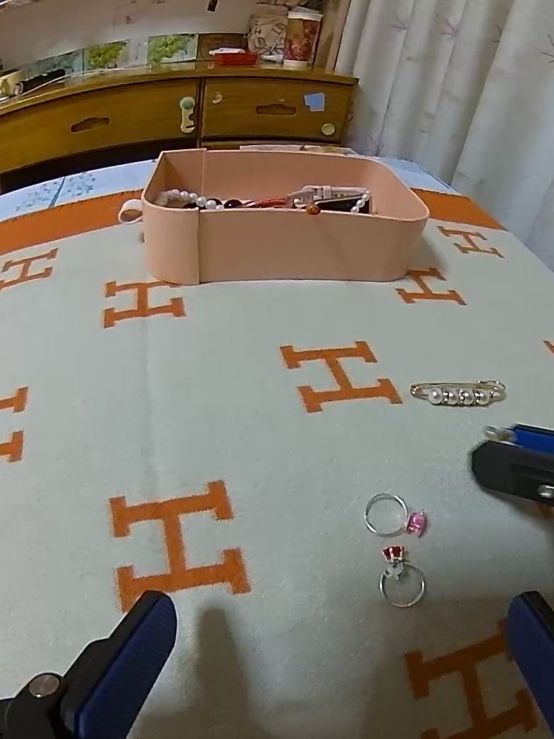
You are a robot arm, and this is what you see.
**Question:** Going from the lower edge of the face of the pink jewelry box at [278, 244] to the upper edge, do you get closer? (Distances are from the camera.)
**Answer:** Yes

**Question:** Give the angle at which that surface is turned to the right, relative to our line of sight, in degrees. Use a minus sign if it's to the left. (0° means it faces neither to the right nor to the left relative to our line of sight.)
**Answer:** 8

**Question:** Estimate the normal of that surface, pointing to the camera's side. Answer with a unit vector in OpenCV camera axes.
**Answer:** x=0.14, y=0.70, z=-0.70

